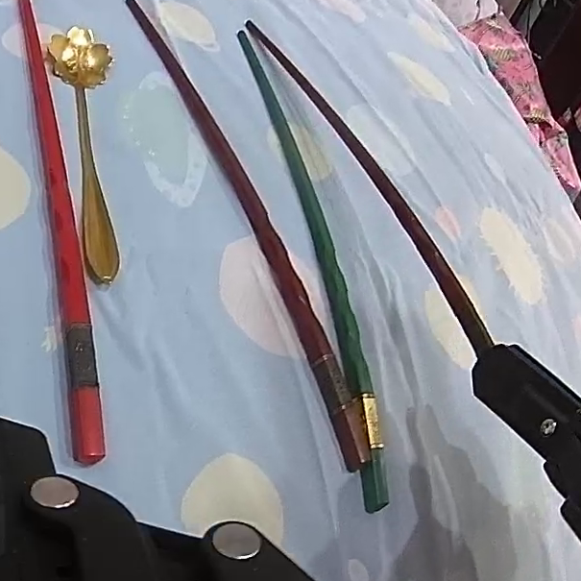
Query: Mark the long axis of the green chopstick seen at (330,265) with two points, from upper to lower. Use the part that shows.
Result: (238,32) and (380,510)
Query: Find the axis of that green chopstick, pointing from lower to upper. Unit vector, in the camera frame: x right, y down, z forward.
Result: (-0.24, -0.85, 0.46)
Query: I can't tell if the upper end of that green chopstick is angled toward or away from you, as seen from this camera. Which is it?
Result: away
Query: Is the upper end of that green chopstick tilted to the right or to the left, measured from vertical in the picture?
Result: left
